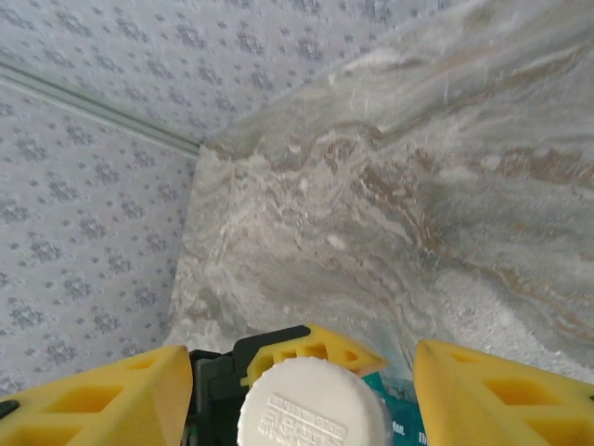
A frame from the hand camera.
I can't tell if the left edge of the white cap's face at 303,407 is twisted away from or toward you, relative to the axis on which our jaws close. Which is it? away
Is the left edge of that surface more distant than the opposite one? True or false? true
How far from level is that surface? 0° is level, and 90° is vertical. 31 degrees
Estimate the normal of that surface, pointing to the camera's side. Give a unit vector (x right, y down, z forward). (-0.30, -0.51, -0.80)
